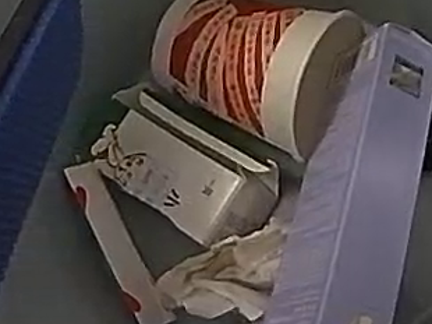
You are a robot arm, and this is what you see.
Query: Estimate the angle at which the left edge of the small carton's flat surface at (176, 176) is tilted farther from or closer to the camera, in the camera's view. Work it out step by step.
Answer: Normal (right, down, forward): x=-0.32, y=-0.19, z=-0.93
Result: 22 degrees farther from the camera
